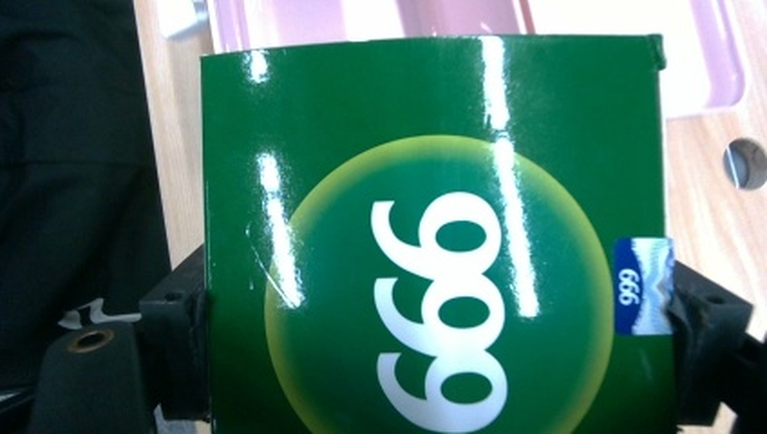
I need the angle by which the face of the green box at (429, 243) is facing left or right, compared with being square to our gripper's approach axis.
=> 2° left.
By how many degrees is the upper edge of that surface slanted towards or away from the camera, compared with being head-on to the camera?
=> 4° towards the camera.
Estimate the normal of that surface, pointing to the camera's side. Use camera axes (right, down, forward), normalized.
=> (-0.02, 0.00, -1.00)
